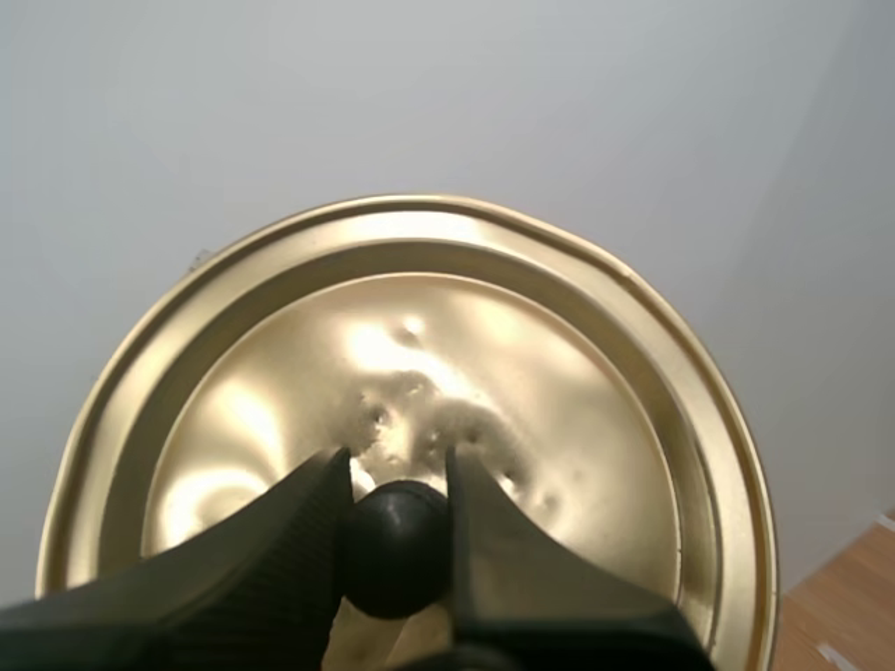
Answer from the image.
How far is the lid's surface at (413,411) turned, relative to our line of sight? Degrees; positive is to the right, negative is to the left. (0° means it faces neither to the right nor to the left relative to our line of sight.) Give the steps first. Normal (right, down, forward): [-0.05, -0.18, -0.98]
Result: -6
